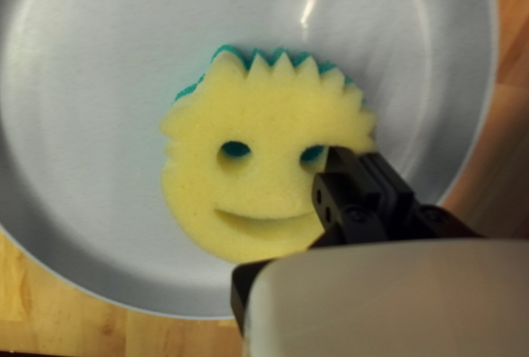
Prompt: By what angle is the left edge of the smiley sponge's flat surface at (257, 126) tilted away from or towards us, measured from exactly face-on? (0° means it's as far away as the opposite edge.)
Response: Towards us by 6°

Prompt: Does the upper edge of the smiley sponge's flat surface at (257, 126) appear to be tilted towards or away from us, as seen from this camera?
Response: Towards us

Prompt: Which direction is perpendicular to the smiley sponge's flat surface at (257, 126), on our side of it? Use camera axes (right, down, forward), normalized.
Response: x=0.11, y=0.42, z=-0.90

